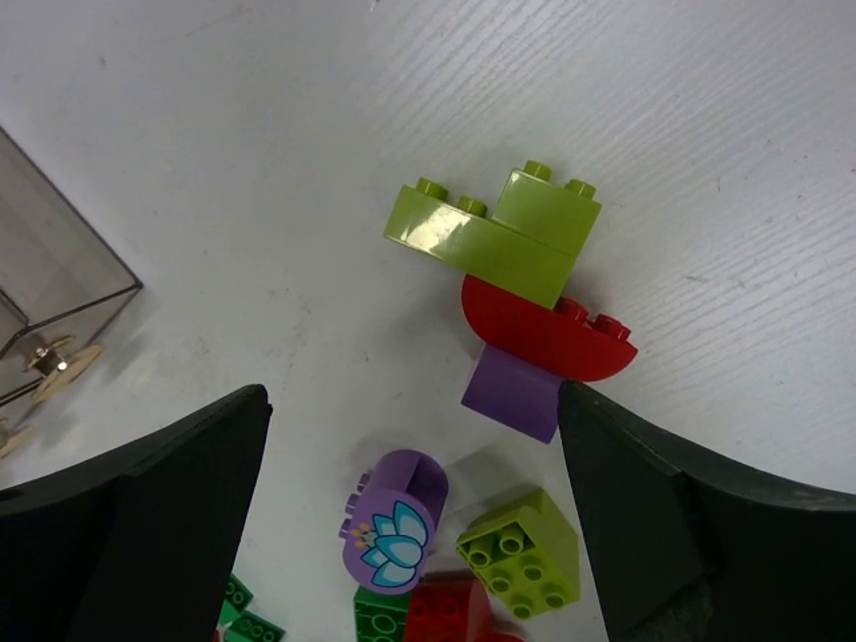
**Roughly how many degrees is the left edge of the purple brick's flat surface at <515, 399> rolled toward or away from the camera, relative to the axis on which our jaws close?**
Away by 10 degrees.

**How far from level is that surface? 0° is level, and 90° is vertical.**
26 degrees.

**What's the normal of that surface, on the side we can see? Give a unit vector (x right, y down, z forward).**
x=-0.18, y=-0.10, z=-0.98

